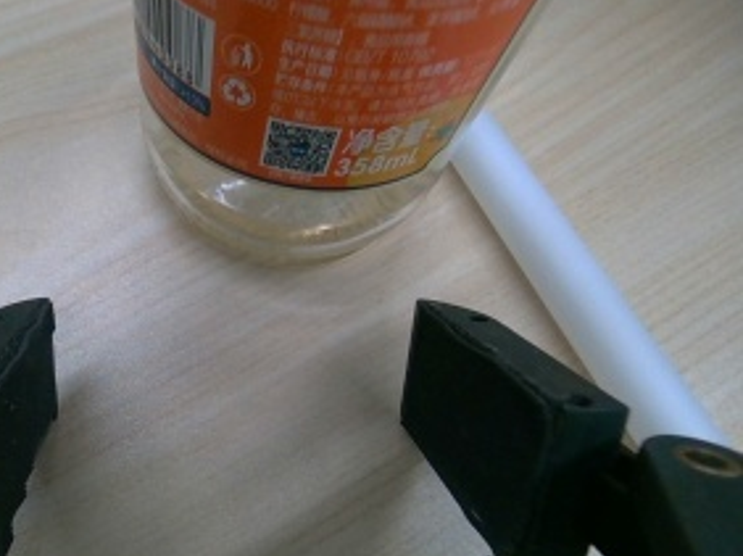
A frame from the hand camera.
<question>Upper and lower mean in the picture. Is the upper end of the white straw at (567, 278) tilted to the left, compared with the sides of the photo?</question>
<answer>Yes.</answer>
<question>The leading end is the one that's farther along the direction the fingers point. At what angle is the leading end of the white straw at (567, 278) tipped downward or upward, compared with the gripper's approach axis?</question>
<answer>Up by 48 deg.</answer>
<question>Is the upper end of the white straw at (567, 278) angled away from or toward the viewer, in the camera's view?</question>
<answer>Away.</answer>
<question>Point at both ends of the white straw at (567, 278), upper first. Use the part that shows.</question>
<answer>(460, 127) and (693, 454)</answer>
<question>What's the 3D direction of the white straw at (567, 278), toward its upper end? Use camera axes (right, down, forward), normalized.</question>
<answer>x=-0.45, y=-0.84, z=0.31</answer>
